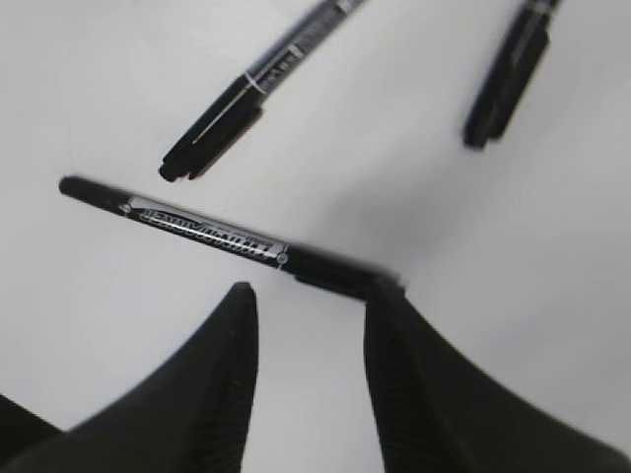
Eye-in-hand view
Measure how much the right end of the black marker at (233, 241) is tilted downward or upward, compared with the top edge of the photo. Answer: down by 19 degrees
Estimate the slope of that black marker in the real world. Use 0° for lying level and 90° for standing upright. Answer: 1 degree
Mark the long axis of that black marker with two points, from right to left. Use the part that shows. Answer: (388, 293) and (60, 182)
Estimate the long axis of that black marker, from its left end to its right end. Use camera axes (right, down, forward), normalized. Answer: [0.95, 0.32, 0.03]
